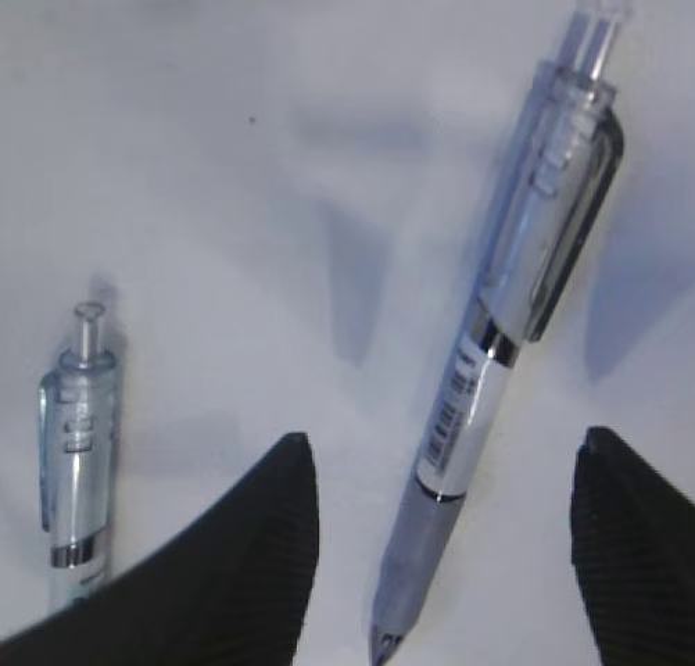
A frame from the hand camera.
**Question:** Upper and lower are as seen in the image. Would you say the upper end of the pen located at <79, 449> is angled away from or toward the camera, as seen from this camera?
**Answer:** Toward the camera.

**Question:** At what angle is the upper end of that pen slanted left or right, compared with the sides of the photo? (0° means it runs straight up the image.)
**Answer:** 2° right.

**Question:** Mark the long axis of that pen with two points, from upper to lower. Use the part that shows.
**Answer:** <84, 302> and <75, 607>

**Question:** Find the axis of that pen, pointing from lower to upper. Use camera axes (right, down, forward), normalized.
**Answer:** (0.15, -0.90, -0.40)

